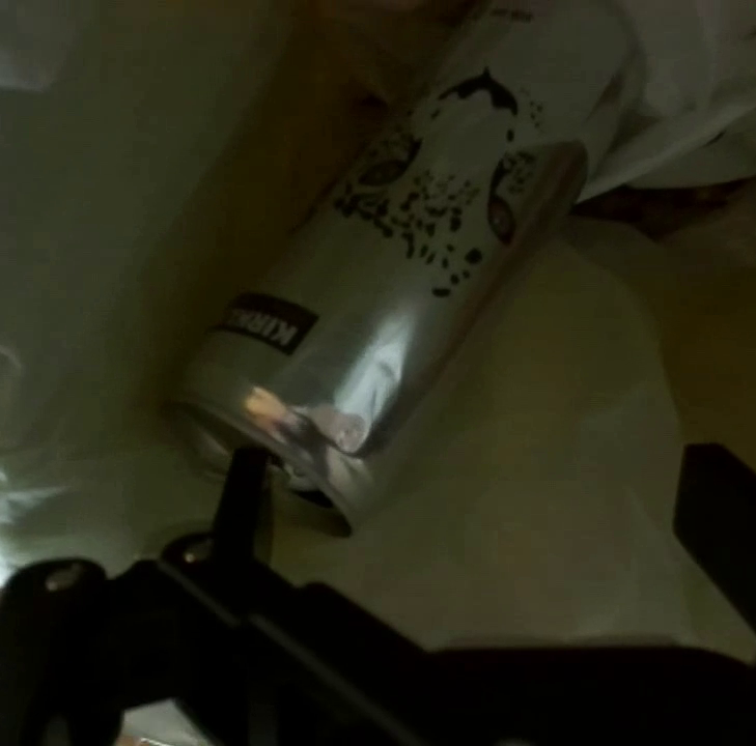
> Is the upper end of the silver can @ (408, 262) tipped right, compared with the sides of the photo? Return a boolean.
true
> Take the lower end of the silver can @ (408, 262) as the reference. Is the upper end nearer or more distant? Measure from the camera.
more distant
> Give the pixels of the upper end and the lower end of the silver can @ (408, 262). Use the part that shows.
(606, 6) and (236, 485)
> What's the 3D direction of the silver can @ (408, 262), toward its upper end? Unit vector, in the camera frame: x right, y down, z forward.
x=0.56, y=-0.76, z=0.32
